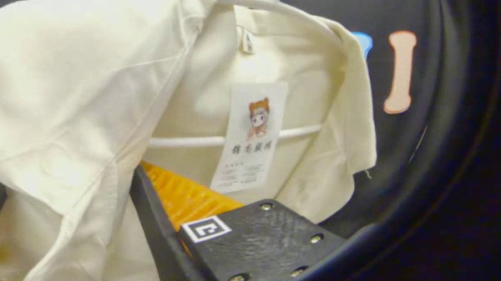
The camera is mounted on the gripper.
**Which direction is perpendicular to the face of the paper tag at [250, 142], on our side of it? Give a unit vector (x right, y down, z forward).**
[0.68, 0.25, -0.69]

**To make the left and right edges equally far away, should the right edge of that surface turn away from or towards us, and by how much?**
Turn it towards us by 44°

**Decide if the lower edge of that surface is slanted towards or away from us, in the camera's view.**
Away from us

